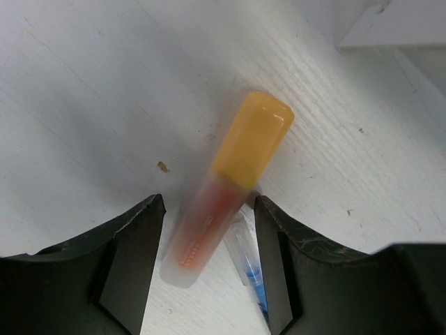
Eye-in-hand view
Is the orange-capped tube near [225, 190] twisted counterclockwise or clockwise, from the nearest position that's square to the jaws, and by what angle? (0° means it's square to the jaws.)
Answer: Clockwise by 28 degrees.
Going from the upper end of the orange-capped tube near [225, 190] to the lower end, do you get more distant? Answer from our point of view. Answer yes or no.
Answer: Yes.
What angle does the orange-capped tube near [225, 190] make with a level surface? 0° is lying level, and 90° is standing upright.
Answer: 2 degrees.
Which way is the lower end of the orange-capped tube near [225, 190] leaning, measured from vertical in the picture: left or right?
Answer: Left.
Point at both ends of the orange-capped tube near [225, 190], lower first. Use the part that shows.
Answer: [172, 285] and [275, 97]
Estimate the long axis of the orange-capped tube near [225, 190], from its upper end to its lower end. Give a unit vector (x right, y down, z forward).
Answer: x=-0.43, y=0.82, z=0.37
